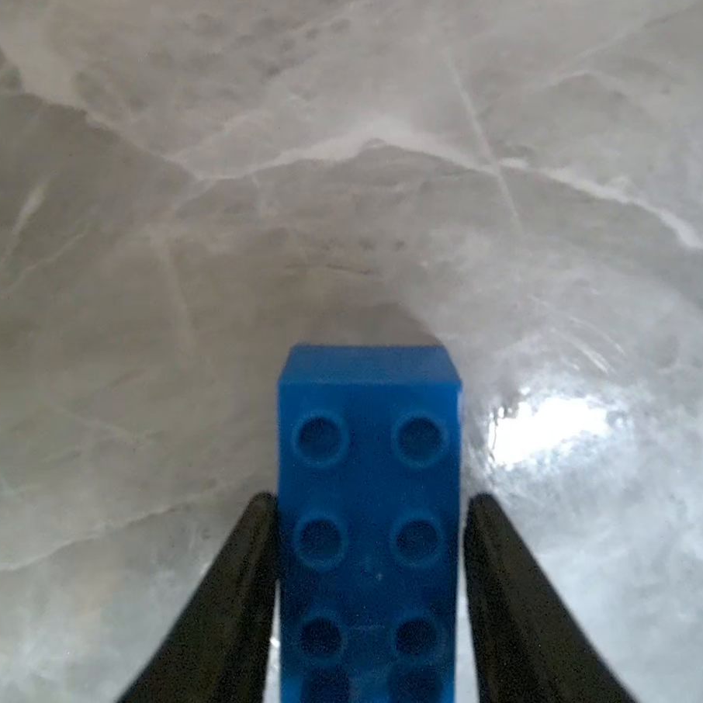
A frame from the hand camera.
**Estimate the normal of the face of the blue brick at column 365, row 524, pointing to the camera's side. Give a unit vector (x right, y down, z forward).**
x=-0.03, y=0.25, z=-0.97

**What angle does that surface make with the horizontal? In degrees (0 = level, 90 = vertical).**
3 degrees

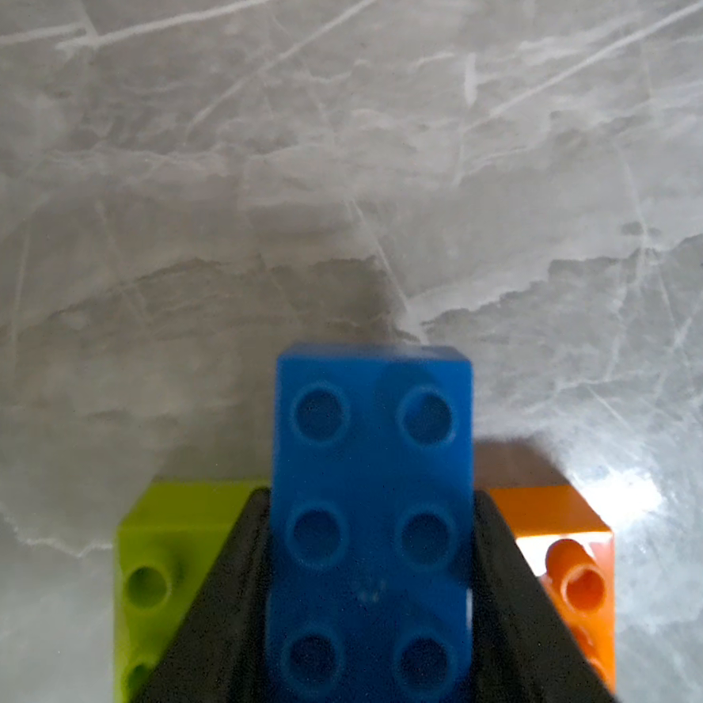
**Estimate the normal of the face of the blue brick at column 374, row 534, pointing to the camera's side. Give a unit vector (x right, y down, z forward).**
x=0.02, y=0.01, z=-1.00

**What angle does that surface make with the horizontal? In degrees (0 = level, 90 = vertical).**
12 degrees

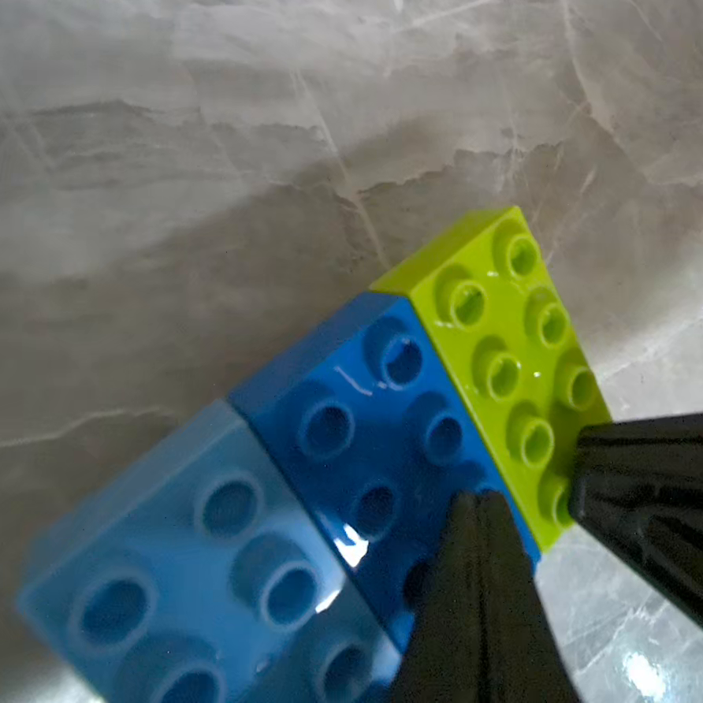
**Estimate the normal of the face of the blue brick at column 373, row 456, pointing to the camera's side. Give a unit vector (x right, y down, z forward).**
x=0.33, y=0.09, z=-0.94

